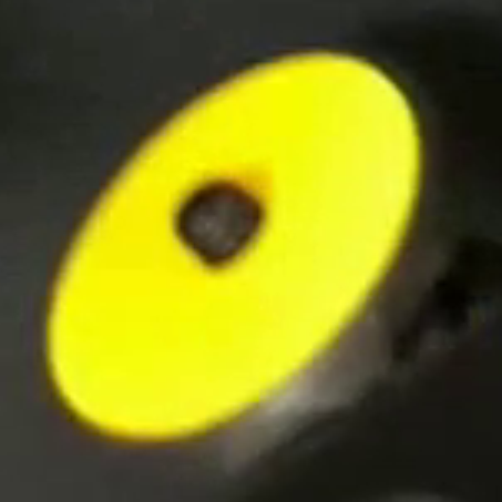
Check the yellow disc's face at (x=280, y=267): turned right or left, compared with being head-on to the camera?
left
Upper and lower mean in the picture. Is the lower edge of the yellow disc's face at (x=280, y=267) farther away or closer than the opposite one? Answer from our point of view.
closer
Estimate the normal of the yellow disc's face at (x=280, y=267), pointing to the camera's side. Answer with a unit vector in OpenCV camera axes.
[-0.51, -0.45, -0.73]
